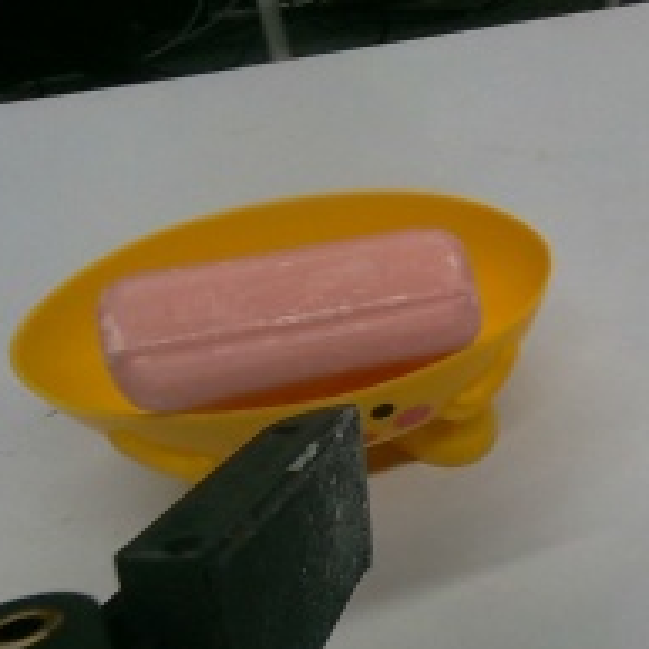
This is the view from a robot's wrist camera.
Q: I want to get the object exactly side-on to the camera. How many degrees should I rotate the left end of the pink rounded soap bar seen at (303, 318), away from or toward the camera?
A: turn it 3° toward the camera
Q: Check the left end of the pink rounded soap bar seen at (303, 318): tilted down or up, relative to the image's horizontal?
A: down
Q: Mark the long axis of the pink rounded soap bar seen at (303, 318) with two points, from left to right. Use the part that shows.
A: (107, 362) and (473, 280)
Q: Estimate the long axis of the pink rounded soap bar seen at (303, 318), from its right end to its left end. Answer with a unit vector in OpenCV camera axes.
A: (-0.97, 0.25, 0.03)
